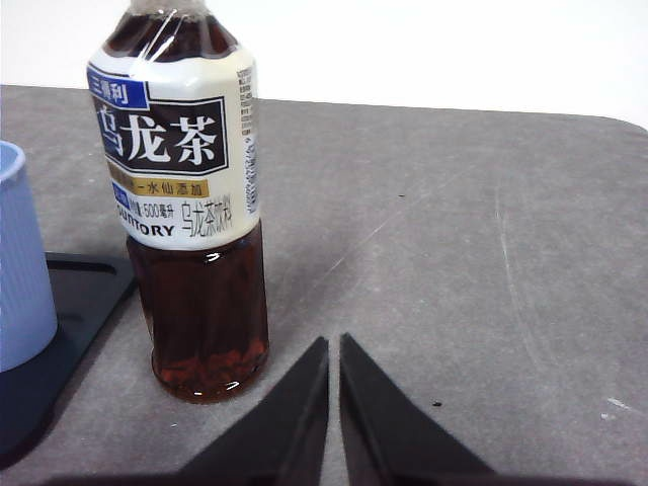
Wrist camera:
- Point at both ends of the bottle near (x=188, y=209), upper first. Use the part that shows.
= (x=148, y=0) and (x=223, y=398)
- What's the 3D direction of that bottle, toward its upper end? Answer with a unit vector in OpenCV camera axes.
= [0.00, -0.83, -0.56]
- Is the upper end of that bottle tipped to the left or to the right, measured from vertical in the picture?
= to the left
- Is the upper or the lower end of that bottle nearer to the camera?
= the upper end
